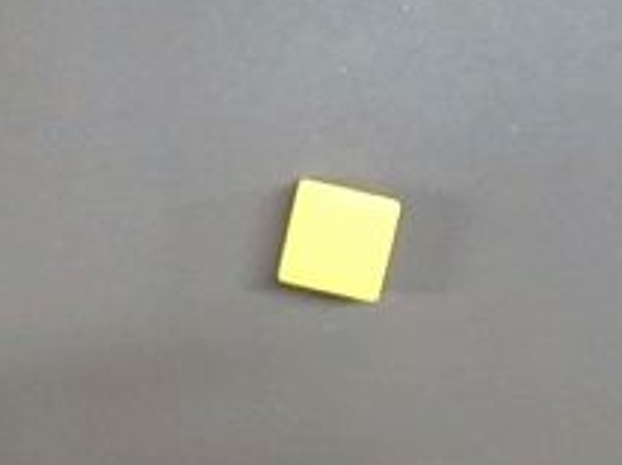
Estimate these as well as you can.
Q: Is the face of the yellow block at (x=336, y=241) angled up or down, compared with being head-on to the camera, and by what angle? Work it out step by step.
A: Normal (right, down, forward): (-0.04, 0.11, -0.99)
Result: 7° down
